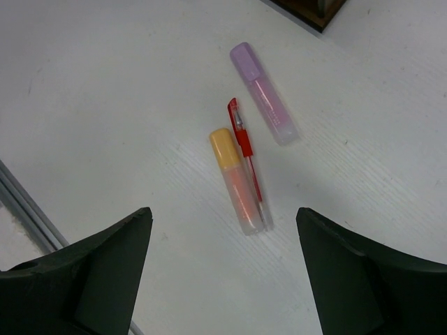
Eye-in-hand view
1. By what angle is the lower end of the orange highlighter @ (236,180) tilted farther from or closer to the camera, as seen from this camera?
0°.
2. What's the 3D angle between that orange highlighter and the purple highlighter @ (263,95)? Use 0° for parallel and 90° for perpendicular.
8°.
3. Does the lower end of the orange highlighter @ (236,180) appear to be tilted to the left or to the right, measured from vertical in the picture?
Right.
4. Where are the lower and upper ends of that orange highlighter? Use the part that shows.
(255,232) and (218,129)
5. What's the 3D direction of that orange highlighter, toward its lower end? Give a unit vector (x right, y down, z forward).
[0.34, 0.94, -0.06]
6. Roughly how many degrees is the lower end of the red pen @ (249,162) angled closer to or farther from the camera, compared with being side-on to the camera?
4° closer.
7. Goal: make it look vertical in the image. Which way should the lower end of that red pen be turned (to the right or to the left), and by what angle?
Turn it 17° left.
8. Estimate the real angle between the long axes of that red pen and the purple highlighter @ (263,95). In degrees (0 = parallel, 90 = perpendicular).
11°.
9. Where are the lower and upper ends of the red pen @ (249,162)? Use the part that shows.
(268,225) and (230,99)
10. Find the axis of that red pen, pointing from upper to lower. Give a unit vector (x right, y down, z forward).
[0.28, 0.96, -0.07]
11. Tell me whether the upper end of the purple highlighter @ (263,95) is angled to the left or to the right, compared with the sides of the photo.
Left.
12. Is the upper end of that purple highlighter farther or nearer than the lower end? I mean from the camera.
Farther.
